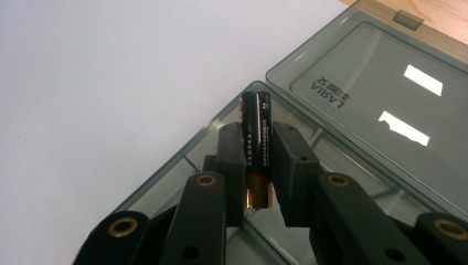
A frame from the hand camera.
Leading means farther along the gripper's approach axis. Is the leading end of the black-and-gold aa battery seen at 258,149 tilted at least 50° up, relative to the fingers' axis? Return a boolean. true
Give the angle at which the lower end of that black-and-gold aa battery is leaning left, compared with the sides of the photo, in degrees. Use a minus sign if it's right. -1
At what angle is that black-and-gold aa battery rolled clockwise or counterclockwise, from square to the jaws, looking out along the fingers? counterclockwise by 1°
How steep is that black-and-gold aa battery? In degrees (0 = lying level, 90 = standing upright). 20°
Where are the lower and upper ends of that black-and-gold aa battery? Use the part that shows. 259,209 and 257,91
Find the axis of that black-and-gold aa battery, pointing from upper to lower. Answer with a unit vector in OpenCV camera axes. [0.01, 1.00, -0.04]
